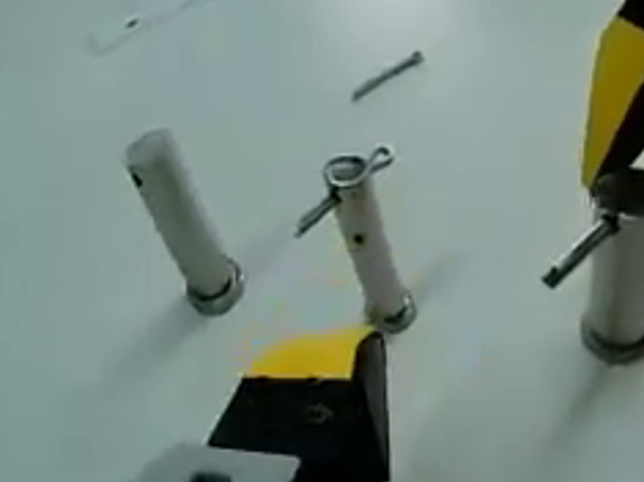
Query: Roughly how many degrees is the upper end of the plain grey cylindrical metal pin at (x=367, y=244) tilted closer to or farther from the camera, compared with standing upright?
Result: 1 degree closer
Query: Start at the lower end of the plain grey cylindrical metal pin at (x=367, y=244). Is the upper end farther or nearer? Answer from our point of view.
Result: Nearer
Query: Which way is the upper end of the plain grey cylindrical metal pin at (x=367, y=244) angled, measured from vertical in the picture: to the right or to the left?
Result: Left
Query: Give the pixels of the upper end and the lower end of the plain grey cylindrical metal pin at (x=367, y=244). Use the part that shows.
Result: (x=342, y=155) and (x=398, y=332)
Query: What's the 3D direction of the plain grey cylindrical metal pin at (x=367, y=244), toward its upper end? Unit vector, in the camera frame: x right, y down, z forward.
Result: [-0.25, -0.68, -0.69]
